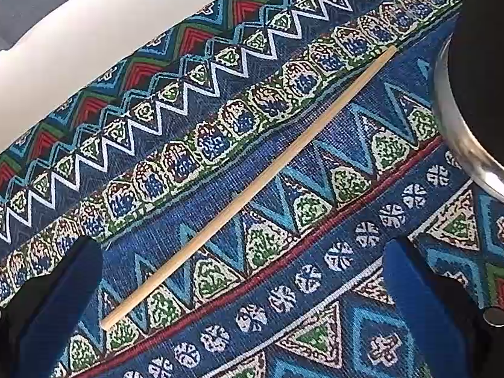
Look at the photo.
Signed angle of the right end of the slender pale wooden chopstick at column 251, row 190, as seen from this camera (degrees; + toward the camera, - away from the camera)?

-8

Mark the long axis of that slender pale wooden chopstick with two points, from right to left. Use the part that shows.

column 395, row 46 and column 101, row 327

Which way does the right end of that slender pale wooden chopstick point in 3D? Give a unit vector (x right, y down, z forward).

x=0.72, y=-0.69, z=0.11

